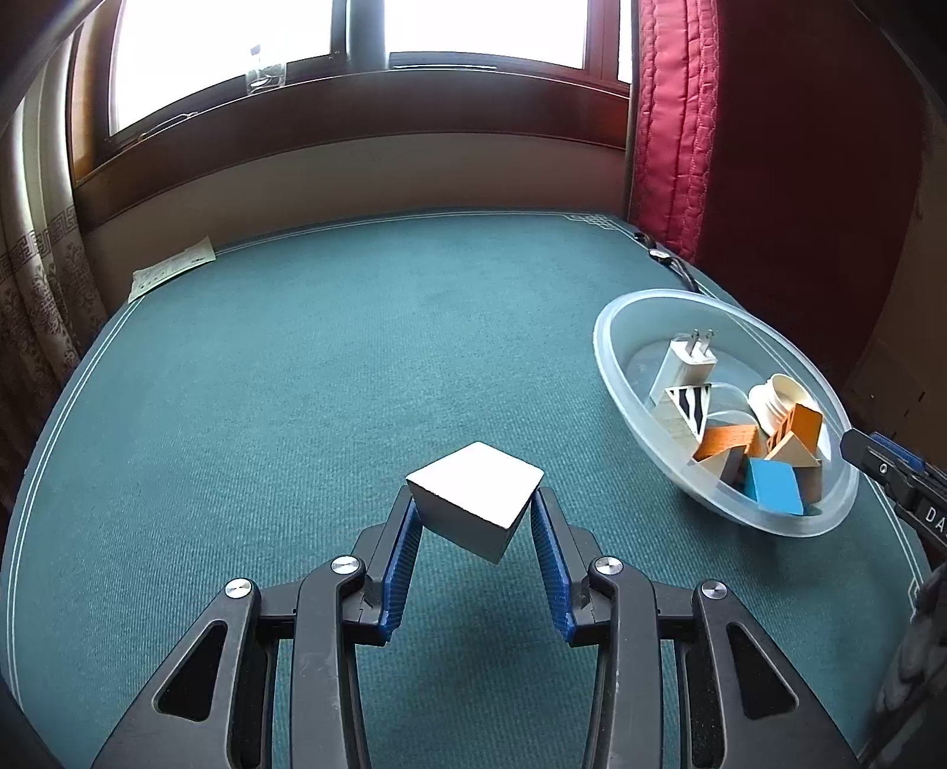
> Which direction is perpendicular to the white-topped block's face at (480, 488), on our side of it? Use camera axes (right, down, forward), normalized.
x=0.30, y=-0.92, z=-0.25
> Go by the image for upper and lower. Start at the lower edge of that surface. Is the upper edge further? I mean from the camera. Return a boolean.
True
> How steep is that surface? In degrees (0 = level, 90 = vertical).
31°.
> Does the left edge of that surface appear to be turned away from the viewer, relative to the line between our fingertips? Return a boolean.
False
